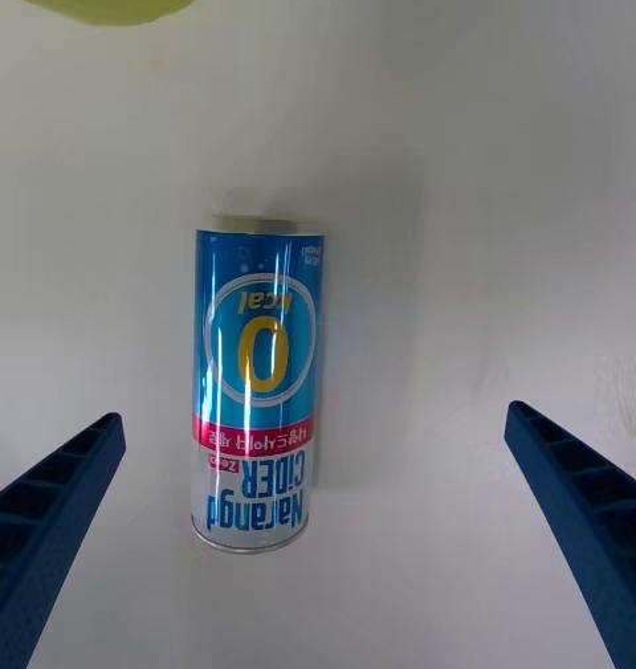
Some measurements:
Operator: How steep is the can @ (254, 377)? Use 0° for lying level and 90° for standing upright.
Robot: 0°.
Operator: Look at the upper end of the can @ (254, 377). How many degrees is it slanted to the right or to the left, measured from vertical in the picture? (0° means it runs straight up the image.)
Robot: Right by 3°.
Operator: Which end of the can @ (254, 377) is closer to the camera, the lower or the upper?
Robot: Upper.
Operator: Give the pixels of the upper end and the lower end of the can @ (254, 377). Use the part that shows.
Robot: (263, 219) and (245, 553)
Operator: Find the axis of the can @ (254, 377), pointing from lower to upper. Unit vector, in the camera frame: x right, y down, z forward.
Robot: (0.07, -0.97, -0.23)
